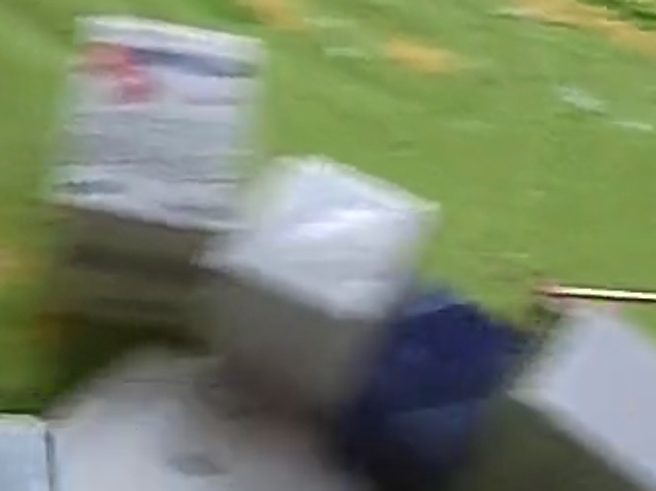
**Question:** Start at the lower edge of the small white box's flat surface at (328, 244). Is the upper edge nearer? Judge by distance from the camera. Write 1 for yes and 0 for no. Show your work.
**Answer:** Normal (right, down, forward): (0.10, -0.68, -0.73)
Result: 0

